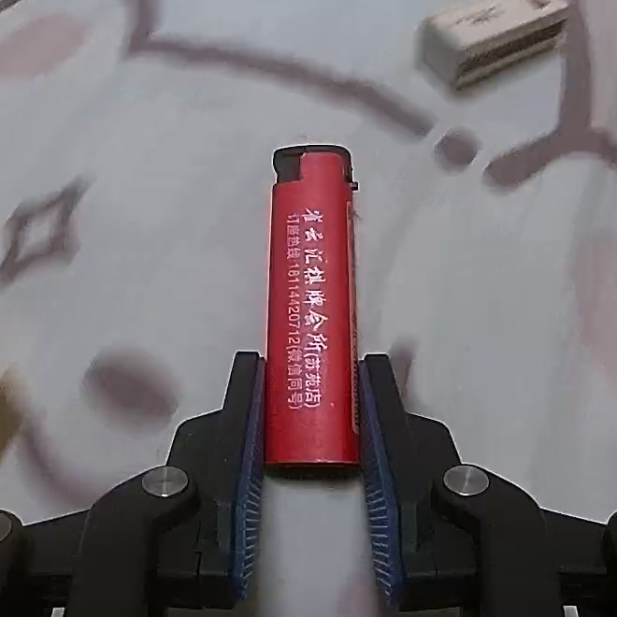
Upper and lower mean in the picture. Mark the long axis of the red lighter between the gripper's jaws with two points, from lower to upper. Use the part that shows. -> (311, 464) and (308, 145)
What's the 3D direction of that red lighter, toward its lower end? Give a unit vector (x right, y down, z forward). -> (0.01, 0.90, -0.44)
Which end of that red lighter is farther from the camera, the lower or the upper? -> upper
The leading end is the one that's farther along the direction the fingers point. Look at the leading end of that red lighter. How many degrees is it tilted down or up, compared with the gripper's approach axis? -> 41° up
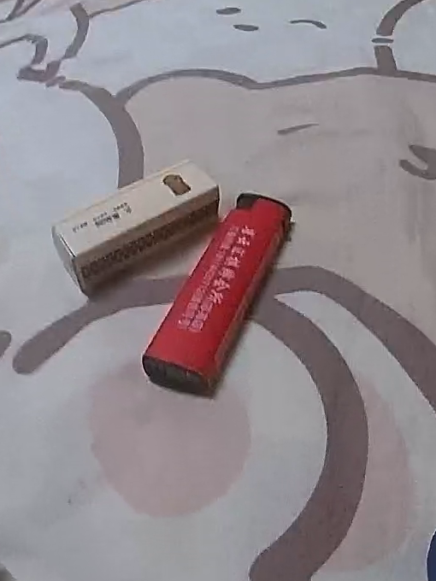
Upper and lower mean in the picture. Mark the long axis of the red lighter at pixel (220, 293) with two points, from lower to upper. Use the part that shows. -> (171, 391) and (268, 195)
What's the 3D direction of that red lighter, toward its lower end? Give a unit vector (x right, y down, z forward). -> (-0.34, 0.69, -0.64)
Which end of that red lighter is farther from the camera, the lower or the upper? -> upper
